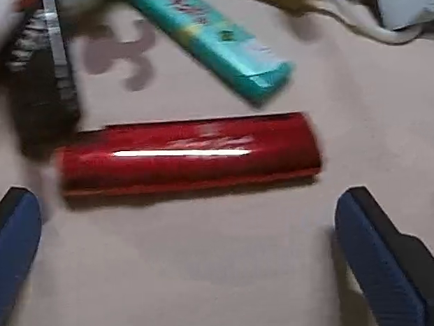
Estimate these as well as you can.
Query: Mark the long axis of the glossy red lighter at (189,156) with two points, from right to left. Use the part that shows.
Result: (319,144) and (59,164)
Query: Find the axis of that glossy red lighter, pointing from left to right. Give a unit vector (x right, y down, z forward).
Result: [0.97, -0.08, 0.21]
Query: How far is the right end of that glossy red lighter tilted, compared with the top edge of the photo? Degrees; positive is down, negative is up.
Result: -4
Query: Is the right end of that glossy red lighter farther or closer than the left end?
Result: Farther
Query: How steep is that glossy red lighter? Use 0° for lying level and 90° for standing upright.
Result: 2°
